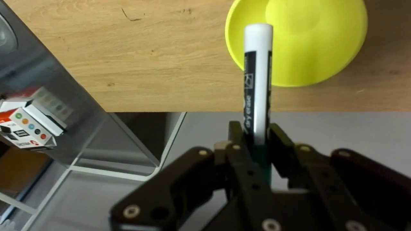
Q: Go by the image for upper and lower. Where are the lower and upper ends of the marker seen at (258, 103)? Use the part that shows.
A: (260, 180) and (256, 23)
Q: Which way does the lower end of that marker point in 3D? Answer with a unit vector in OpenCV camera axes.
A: [0.05, 0.99, 0.12]
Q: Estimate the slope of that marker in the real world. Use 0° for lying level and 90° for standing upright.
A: 42°
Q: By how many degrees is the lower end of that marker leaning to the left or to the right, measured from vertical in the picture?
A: 1° right
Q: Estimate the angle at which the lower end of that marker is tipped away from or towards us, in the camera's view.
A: 5° away
